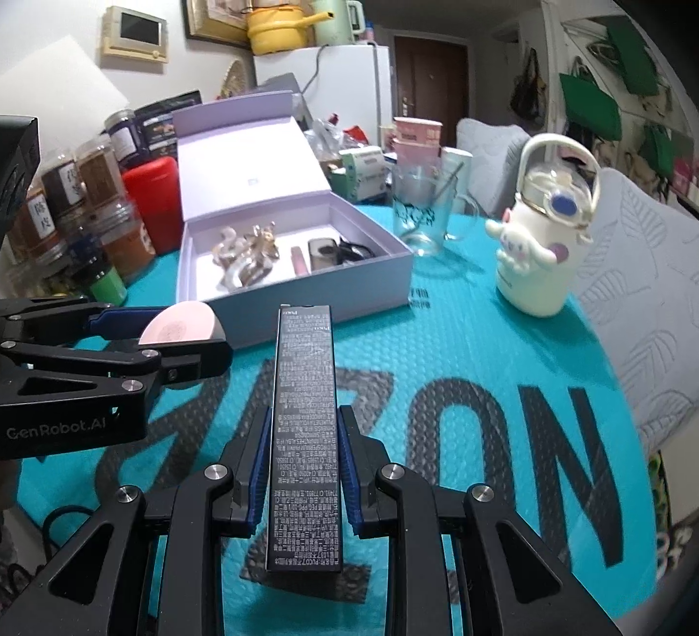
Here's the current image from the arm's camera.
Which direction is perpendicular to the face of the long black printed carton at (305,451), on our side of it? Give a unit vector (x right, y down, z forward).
[0.06, -0.67, -0.74]

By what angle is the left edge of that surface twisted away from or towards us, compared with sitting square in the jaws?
Away from us by 3°

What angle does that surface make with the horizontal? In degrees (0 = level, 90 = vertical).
8°

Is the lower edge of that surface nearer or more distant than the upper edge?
Nearer

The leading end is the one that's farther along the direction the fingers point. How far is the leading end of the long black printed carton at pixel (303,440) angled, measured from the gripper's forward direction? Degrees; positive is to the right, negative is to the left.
0

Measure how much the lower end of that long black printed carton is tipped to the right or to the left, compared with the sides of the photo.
0°

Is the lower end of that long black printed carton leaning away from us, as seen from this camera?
No

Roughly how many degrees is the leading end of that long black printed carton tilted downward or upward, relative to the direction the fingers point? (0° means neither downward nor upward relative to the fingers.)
Upward by 36°

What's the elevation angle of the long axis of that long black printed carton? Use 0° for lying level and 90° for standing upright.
8°

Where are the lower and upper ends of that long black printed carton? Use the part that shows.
(304,573) and (302,306)

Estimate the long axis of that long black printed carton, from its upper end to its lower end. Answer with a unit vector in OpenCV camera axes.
[0.10, 0.74, -0.66]

